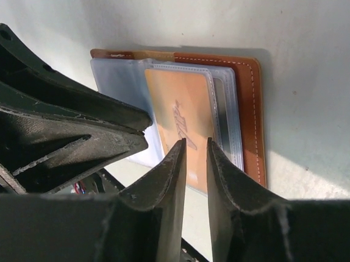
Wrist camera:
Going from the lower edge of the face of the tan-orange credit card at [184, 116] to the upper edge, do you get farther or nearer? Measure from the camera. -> nearer
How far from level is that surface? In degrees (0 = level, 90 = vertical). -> 1 degree
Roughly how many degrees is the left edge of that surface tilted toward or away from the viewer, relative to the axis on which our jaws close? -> away from the viewer by 41 degrees
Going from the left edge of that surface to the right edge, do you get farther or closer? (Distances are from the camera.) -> closer
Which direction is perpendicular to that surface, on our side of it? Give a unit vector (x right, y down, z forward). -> (-0.70, 0.43, -0.57)
